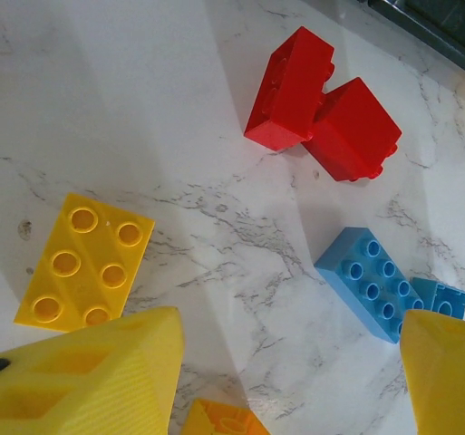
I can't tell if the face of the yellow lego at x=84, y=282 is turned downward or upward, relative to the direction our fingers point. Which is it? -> Up
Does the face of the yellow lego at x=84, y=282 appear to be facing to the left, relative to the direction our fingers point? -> No
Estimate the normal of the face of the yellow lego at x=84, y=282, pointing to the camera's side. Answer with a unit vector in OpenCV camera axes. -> [0.35, 0.02, -0.94]
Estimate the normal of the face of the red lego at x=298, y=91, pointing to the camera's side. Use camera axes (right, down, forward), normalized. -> [0.27, -0.01, -0.96]
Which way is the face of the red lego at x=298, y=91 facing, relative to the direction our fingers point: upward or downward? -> Up
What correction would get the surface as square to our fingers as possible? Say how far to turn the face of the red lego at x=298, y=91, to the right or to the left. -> Turn it left by 29°
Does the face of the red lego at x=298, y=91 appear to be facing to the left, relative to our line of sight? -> No
